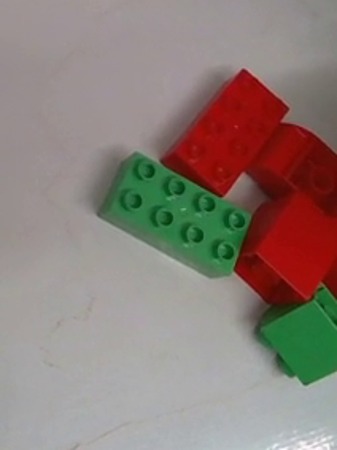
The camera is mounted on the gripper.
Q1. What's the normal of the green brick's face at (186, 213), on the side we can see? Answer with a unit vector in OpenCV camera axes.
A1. x=0.39, y=-0.15, z=-0.91

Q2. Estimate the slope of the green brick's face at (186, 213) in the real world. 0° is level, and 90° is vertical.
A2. 1 degree

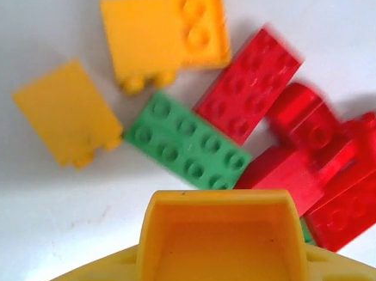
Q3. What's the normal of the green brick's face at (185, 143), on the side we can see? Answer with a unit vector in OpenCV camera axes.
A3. x=0.20, y=0.03, z=-0.98

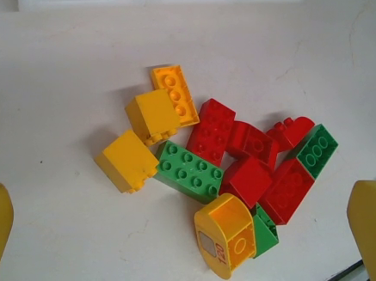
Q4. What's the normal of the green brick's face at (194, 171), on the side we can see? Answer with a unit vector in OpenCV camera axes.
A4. x=0.41, y=-0.22, z=-0.88

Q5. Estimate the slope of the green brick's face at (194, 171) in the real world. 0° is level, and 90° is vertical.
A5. 2 degrees

